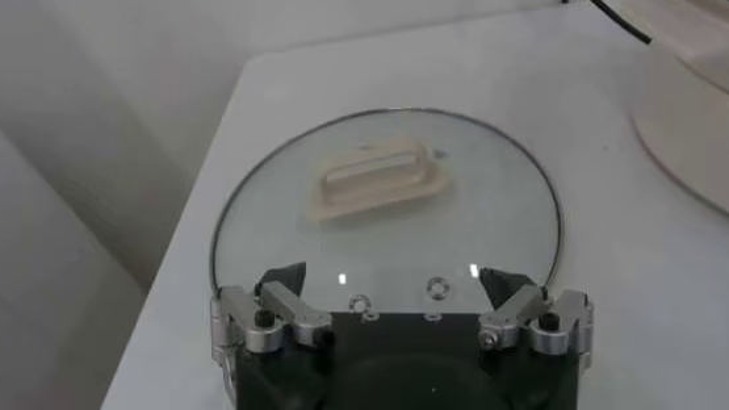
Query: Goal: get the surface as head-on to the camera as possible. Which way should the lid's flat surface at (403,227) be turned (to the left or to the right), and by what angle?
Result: Turn it right by 7°
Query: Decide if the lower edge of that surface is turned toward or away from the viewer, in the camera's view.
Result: Toward
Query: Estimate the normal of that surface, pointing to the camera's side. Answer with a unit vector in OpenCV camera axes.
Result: x=-0.16, y=-0.67, z=-0.72
